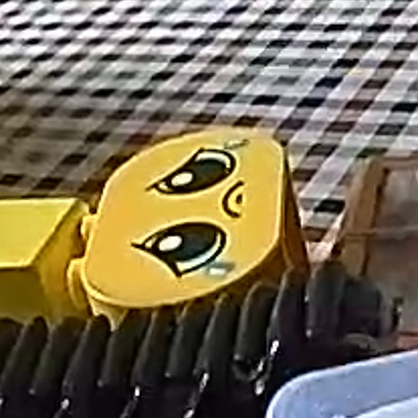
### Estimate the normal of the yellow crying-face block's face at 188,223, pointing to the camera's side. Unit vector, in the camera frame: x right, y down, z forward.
[-0.23, -0.85, -0.48]

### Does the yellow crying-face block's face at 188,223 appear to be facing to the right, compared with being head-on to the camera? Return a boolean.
false

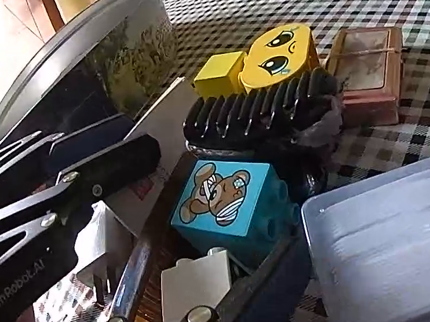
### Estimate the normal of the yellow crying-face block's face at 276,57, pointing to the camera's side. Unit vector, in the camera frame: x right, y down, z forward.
[-0.49, -0.63, -0.60]

